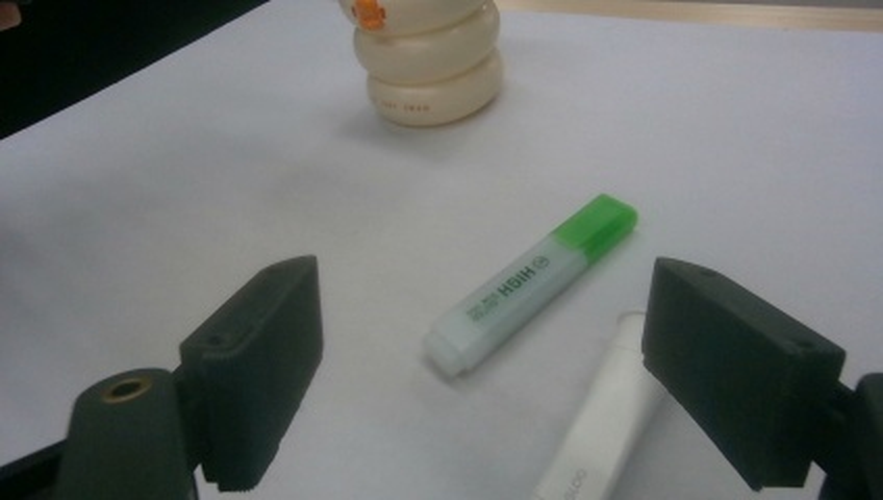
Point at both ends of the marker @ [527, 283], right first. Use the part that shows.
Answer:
[625, 202] and [433, 361]
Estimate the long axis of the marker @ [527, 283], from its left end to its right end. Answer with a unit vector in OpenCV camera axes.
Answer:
x=0.76, y=-0.54, z=0.36
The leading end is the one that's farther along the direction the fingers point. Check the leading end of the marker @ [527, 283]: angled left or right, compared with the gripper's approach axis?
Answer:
right
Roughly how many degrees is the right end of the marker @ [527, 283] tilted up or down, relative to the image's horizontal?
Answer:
up by 40 deg
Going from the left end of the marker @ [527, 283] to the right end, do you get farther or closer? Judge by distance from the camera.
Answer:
farther
